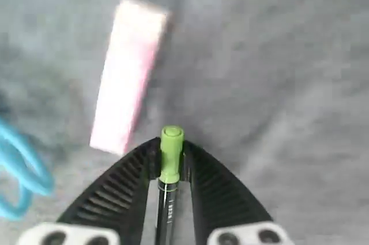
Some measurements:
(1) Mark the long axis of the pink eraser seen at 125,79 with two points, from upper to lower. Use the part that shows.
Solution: 144,3 and 107,152
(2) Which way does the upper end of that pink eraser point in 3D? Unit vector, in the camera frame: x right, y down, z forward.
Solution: x=0.32, y=-0.81, z=-0.49
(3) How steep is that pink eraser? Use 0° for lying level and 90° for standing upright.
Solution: 2°.
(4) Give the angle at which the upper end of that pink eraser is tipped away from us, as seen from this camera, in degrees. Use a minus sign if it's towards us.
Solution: -26
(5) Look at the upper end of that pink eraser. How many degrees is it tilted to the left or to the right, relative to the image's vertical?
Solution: To the right by 14°.
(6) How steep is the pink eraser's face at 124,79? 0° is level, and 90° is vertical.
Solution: 2°.
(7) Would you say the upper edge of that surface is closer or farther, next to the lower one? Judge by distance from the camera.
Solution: Closer.
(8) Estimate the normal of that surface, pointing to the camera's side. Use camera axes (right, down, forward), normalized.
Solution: x=-0.05, y=0.49, z=-0.87
